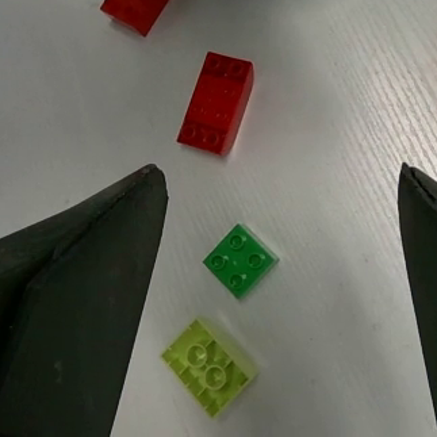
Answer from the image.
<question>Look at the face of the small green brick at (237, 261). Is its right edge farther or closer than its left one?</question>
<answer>Closer</answer>
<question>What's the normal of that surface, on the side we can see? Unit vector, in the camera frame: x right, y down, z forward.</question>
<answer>[-0.27, -0.09, -0.96]</answer>
